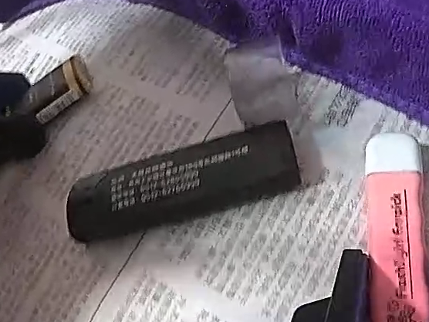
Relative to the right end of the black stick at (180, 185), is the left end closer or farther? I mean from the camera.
farther
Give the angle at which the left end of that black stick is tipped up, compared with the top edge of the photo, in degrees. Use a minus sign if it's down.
-18
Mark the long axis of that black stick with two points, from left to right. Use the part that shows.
(66, 223) and (295, 148)
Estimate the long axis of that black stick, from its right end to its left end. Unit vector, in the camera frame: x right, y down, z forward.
x=-0.92, y=0.29, z=0.25
